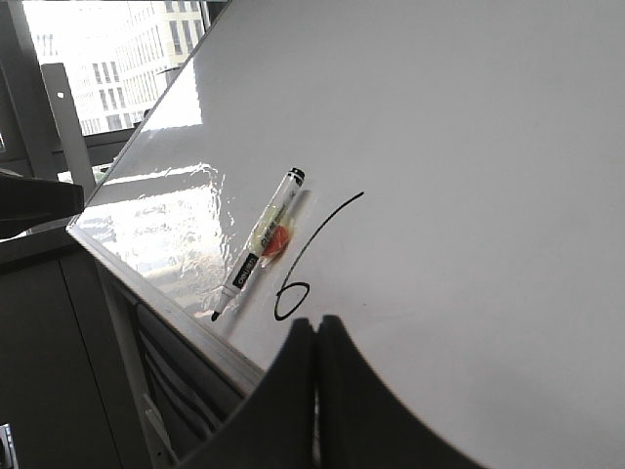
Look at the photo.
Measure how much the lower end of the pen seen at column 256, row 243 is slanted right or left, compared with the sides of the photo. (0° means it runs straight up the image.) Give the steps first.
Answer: Ends: lower column 212, row 320; upper column 299, row 169
Result: 30° left
